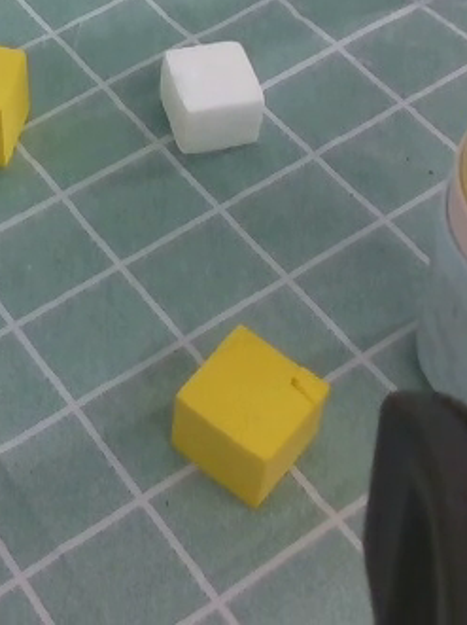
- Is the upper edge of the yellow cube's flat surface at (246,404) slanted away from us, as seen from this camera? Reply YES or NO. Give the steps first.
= Normal (right, down, forward): [0.06, -0.53, -0.84]
Result: YES
